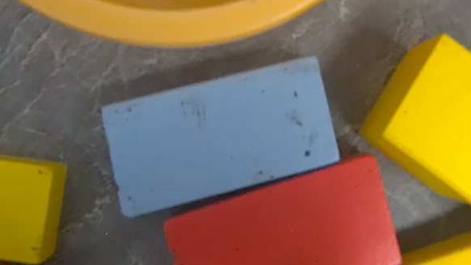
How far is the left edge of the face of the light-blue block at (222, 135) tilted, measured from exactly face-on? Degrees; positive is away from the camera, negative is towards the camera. 1
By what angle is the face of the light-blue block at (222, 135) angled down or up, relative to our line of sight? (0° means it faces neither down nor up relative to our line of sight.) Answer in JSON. {"direction": "down", "degrees": 2}
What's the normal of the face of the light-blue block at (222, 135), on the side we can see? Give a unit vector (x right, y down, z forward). x=0.00, y=0.03, z=-1.00
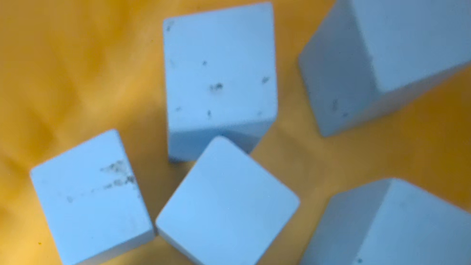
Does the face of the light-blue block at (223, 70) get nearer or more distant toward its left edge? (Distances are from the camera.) Nearer.
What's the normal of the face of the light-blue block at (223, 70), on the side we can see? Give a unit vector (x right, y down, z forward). x=0.18, y=-0.32, z=-0.93
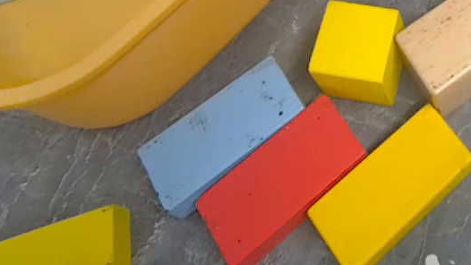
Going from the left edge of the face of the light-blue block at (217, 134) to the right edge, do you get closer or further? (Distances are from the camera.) Closer.
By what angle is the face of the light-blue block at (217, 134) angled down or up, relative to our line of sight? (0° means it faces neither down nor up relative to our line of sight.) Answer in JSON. {"direction": "up", "degrees": 17}
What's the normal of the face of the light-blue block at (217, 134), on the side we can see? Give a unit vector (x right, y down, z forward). x=-0.35, y=-0.27, z=-0.89
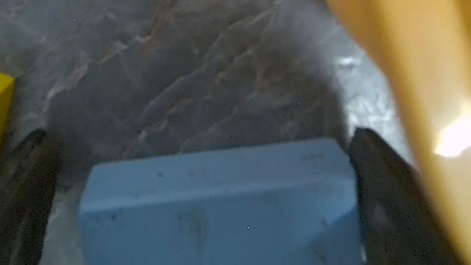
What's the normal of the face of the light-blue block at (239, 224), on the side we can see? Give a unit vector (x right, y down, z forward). x=0.08, y=0.48, z=-0.87
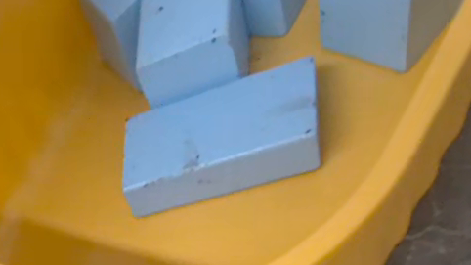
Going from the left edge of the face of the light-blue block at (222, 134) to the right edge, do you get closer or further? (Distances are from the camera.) Closer.
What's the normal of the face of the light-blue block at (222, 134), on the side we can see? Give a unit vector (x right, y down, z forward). x=-0.26, y=-0.67, z=-0.70
